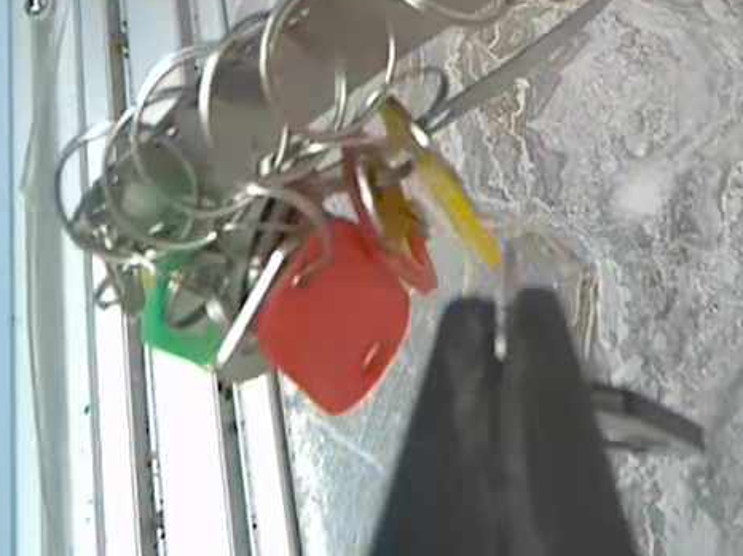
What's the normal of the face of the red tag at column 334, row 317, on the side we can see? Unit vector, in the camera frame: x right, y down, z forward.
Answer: [0.23, 0.48, -0.84]
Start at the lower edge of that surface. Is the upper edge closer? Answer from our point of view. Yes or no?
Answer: yes
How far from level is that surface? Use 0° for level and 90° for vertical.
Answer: 50 degrees
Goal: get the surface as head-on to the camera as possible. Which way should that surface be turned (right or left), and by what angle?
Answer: turn it 14 degrees left
